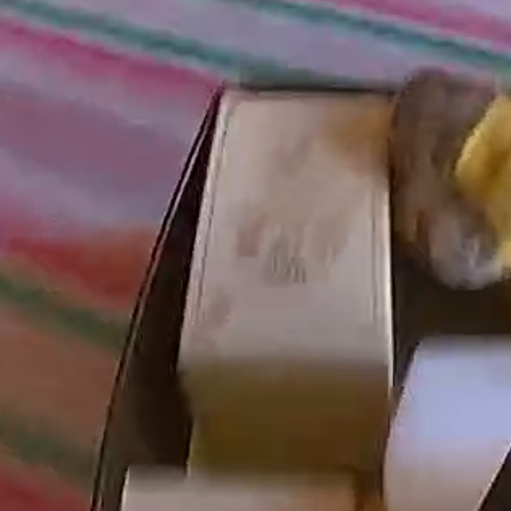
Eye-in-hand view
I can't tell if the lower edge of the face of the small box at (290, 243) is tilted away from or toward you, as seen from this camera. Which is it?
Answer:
Toward me.
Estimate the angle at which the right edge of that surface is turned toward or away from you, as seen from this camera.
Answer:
Toward me by 4 deg.
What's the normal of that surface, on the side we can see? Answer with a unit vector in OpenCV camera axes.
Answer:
(-0.08, -0.68, -0.72)
